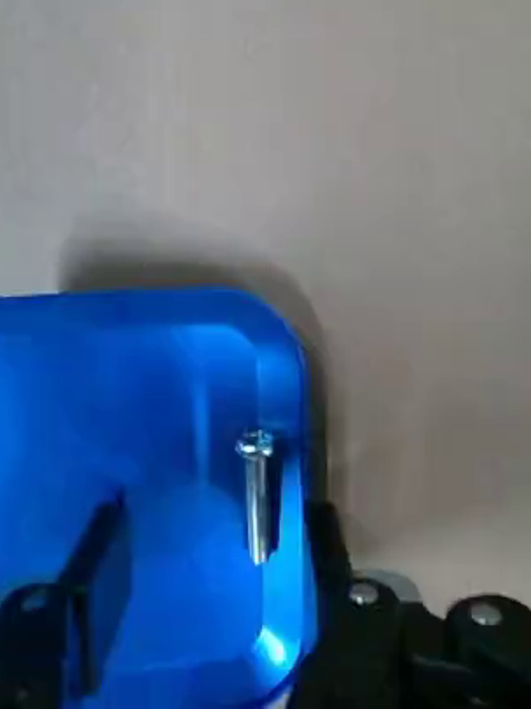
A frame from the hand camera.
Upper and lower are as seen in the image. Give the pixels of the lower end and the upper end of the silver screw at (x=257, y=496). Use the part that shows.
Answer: (x=260, y=564) and (x=254, y=430)
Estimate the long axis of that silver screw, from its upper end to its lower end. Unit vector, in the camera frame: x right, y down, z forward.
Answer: [0.04, 0.96, 0.27]
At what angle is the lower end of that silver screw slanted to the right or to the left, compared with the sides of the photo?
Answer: 3° to the right
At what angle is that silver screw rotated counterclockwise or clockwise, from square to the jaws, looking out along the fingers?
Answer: 2° counterclockwise
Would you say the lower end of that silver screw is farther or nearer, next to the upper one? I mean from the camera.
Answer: farther
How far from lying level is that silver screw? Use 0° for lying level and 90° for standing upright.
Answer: 1°
